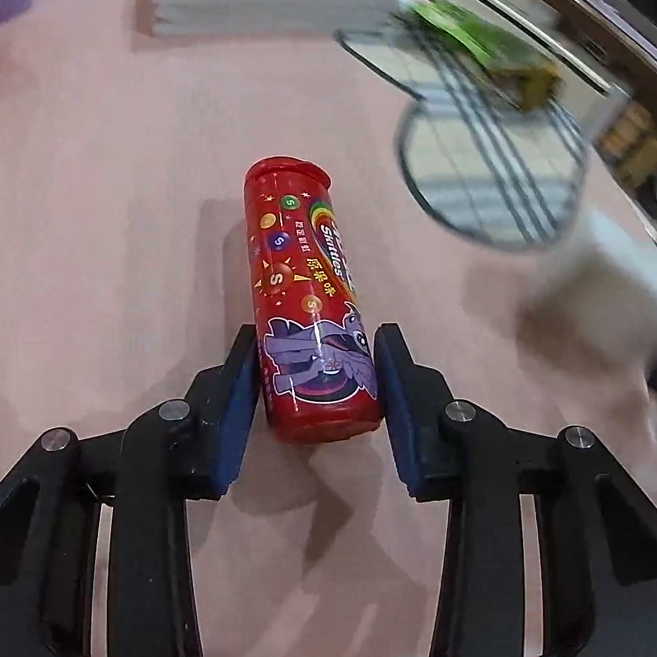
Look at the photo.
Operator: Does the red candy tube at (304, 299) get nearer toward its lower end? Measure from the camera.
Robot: yes
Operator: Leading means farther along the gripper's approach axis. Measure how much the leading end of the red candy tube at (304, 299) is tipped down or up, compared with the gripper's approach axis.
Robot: 35 deg up
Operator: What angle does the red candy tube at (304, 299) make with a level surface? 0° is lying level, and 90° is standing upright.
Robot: 8 deg
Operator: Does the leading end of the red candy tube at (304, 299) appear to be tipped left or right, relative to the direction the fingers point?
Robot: left
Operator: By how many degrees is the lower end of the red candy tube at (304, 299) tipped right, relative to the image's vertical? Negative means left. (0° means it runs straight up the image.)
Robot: 10
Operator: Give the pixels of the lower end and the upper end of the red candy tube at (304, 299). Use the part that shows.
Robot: (329, 441) and (280, 156)
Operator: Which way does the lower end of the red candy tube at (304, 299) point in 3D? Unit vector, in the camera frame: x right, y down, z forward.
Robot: x=0.18, y=0.88, z=-0.43
